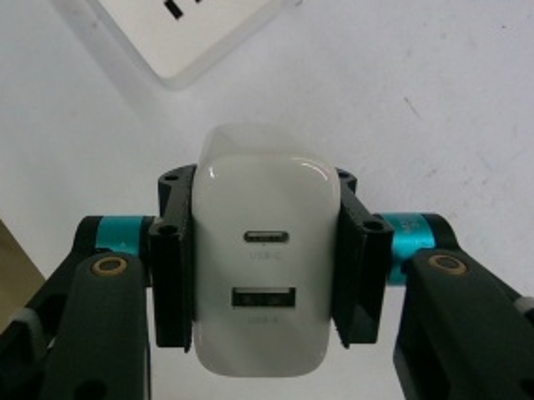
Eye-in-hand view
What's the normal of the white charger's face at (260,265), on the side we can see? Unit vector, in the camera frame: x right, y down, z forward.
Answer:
(0.10, 0.30, -0.95)
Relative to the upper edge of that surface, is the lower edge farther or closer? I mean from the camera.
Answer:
Farther.
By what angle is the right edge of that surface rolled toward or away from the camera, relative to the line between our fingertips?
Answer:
2 deg toward.
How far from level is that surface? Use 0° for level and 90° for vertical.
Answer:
15 deg.
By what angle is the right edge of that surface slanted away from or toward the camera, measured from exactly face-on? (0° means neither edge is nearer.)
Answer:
5 deg away.
